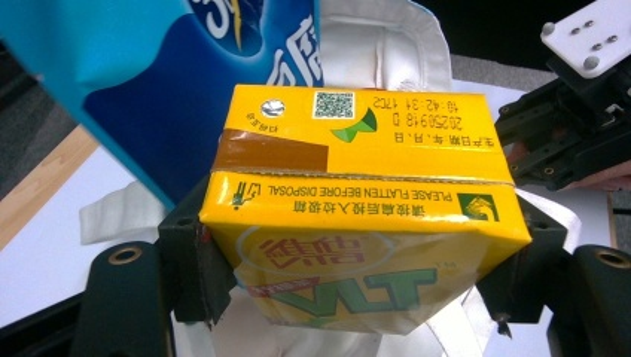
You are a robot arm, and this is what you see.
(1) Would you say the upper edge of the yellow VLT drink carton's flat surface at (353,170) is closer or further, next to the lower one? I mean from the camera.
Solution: Further
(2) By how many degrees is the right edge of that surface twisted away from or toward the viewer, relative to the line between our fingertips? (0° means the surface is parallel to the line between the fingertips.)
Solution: 1° toward
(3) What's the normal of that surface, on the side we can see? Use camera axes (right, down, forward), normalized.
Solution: x=-0.01, y=-0.49, z=-0.87
